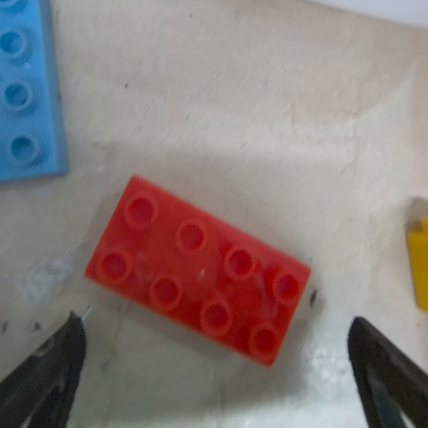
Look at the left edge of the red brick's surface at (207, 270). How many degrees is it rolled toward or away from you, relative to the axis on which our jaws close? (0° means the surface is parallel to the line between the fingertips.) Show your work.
Normal (right, down, forward): [0.13, 0.03, -0.99]
Line between the fingertips: [1.00, 0.00, 0.00]
Result: 8 degrees toward
